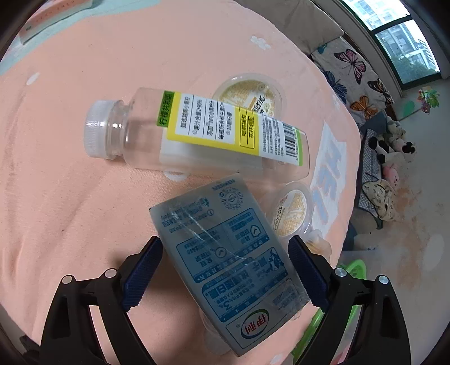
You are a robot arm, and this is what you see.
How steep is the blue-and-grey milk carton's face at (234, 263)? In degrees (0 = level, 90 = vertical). 17°
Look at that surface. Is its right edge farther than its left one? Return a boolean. true
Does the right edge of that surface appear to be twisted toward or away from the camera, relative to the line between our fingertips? away from the camera
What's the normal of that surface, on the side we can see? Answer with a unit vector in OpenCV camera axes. x=0.29, y=-0.42, z=-0.86
